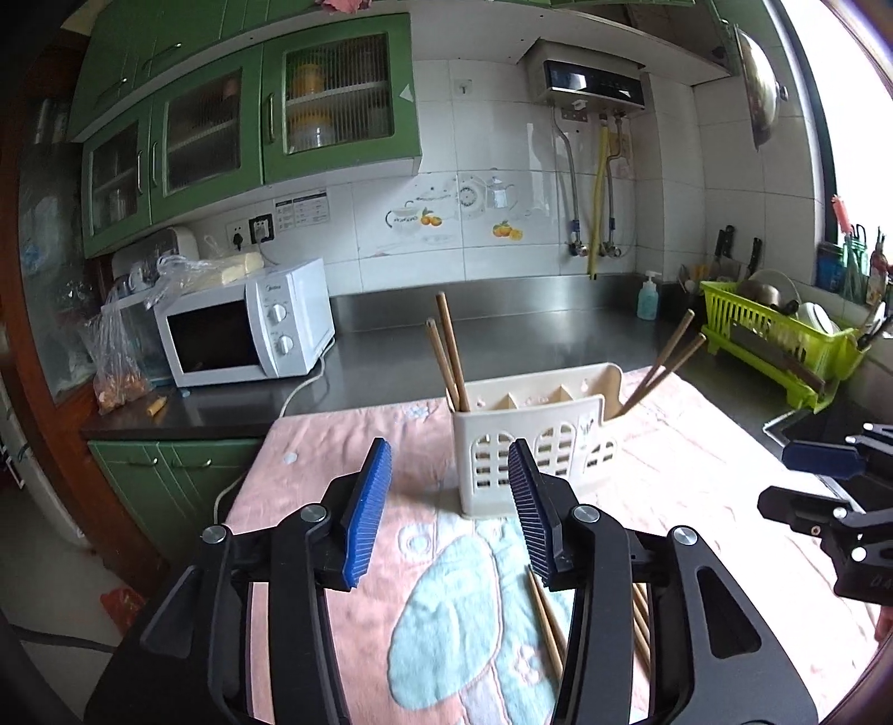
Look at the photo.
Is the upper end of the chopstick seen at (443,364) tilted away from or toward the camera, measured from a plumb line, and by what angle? 17° toward the camera
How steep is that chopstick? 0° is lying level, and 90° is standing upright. 71°
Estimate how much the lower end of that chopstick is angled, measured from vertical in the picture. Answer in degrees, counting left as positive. -18
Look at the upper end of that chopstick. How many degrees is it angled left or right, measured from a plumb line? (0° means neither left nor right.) 10° left
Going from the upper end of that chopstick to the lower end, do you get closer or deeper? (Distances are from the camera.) Deeper
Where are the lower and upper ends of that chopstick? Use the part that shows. (458,409) and (428,318)
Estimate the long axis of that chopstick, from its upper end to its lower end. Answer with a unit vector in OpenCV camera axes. (0.23, 0.73, 0.64)
